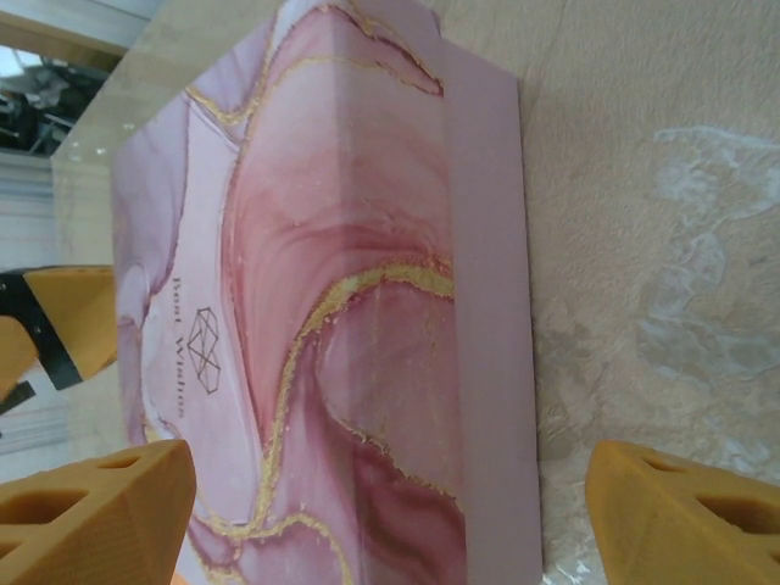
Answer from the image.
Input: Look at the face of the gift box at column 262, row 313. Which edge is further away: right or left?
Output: Left.
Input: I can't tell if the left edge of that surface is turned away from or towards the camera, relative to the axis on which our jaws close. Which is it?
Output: Away.
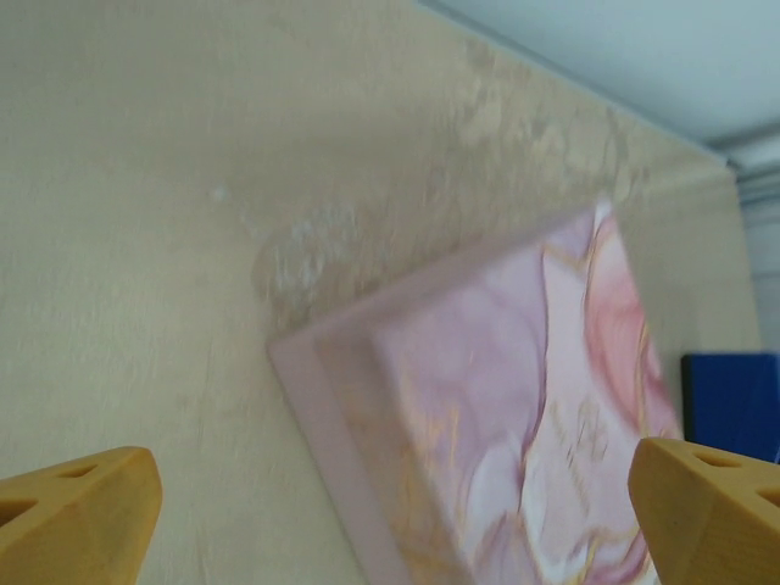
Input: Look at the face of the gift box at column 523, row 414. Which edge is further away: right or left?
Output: Right.
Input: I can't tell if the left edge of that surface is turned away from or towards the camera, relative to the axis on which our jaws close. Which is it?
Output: Towards.
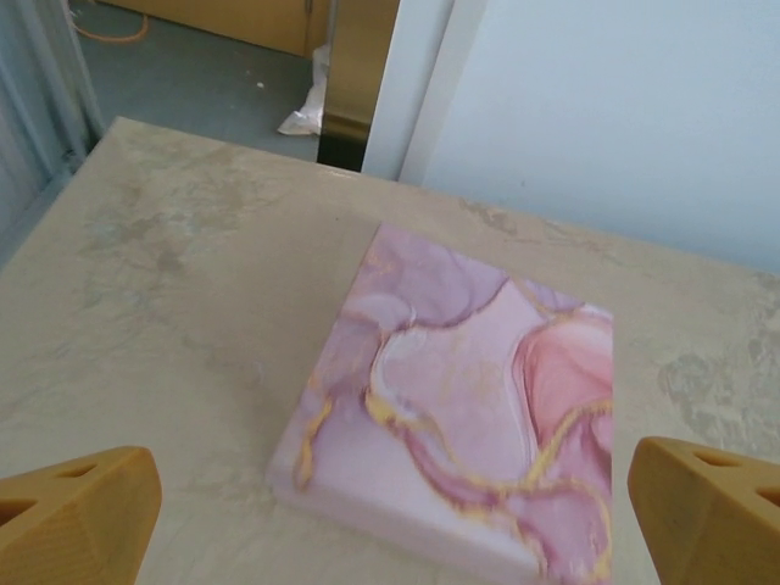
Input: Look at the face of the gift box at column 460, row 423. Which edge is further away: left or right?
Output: Right.
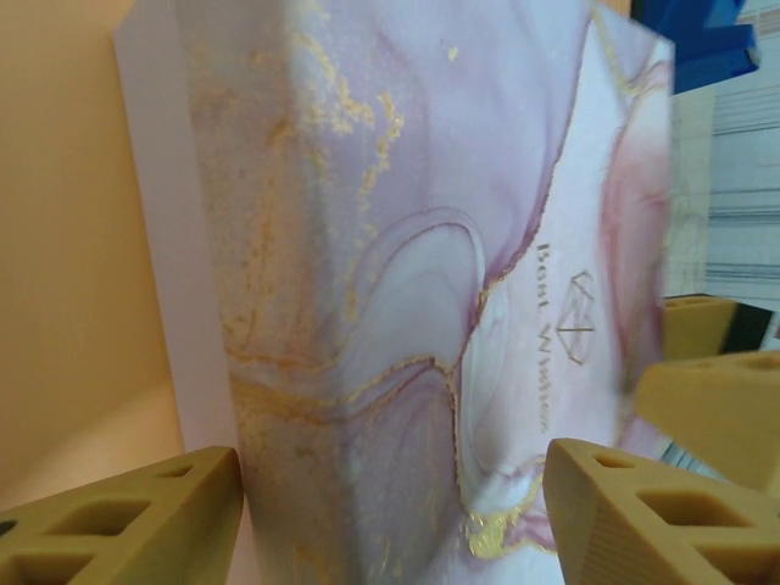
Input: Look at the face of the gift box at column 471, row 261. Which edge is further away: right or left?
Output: Right.
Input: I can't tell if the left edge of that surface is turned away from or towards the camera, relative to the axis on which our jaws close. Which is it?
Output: Towards.
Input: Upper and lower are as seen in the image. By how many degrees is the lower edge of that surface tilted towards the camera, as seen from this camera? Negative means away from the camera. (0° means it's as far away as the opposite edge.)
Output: -5
